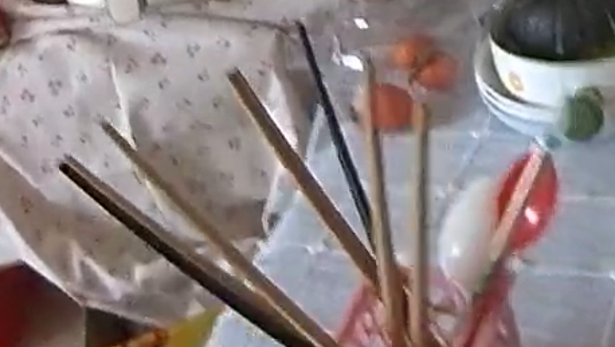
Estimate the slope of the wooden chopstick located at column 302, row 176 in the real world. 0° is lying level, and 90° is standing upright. 56°
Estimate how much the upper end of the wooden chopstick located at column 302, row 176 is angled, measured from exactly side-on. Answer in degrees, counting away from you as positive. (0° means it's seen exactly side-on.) 0
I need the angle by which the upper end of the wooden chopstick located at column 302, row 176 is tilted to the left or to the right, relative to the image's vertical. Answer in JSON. {"direction": "left", "degrees": 35}
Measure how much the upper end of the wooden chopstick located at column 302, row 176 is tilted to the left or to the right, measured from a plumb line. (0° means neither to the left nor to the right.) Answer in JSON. {"direction": "left", "degrees": 17}
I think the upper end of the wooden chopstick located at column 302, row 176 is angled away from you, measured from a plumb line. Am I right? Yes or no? Yes
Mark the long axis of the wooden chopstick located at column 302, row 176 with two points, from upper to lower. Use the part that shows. column 230, row 71 and column 378, row 279
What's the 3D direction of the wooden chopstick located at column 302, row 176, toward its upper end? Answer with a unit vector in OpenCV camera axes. [-0.59, -0.81, 0.00]
